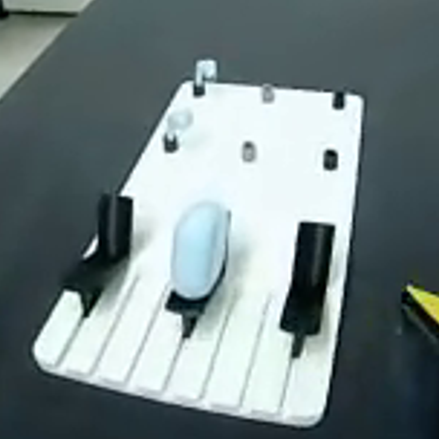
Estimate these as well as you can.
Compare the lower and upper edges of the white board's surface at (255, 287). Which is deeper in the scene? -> Upper.
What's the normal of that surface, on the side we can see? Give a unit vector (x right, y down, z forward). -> (-0.04, -0.72, -0.69)
